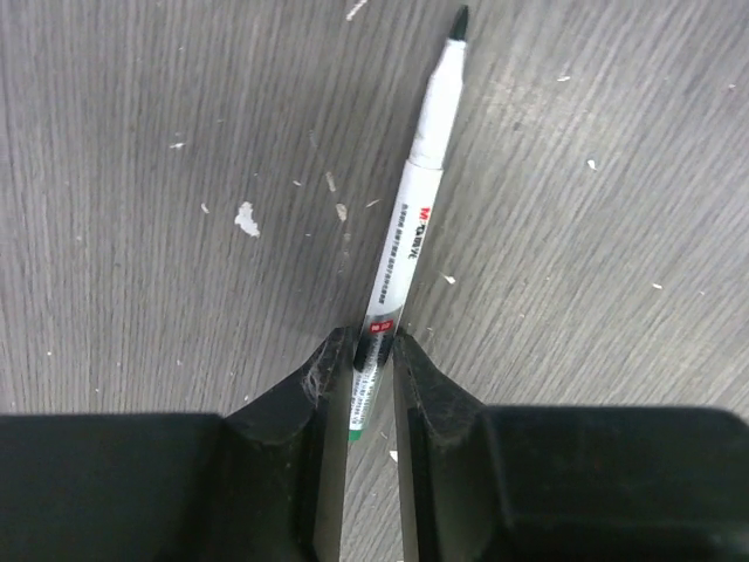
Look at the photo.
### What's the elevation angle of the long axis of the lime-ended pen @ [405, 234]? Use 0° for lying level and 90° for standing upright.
4°

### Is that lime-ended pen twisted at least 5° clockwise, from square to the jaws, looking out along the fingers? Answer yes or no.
Yes

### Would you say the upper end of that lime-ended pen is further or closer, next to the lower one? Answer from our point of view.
Closer

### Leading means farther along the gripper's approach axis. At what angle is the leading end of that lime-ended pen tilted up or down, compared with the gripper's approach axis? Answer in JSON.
{"direction": "up", "degrees": 65}

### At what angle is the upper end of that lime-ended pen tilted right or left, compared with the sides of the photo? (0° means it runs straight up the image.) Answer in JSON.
{"direction": "right", "degrees": 15}

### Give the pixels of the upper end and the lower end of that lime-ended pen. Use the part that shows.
[466, 6] and [351, 439]

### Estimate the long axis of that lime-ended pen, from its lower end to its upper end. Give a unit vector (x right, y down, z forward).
(0.22, -0.88, -0.42)

